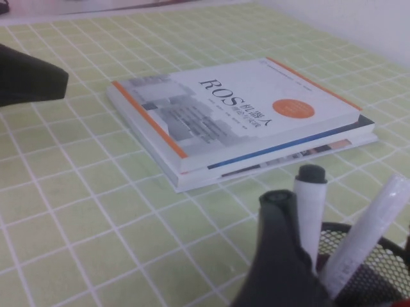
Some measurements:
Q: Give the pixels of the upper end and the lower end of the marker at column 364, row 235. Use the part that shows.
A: column 406, row 178 and column 322, row 291
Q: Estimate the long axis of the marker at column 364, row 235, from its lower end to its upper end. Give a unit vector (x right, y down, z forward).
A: (0.50, -0.84, -0.20)
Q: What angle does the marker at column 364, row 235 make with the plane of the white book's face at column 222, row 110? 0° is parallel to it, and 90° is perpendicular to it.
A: 58 degrees
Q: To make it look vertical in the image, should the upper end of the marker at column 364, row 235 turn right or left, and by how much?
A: turn it left by 37 degrees
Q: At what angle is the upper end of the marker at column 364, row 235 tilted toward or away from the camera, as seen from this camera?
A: toward by 9 degrees
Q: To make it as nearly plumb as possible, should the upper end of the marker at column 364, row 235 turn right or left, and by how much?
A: turn it left by 11 degrees
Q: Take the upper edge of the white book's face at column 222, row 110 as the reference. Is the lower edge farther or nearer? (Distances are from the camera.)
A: nearer
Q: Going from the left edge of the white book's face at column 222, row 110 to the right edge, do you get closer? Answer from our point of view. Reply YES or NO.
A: NO
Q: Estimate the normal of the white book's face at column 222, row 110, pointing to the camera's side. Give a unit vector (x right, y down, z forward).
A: (0.10, -0.81, -0.57)
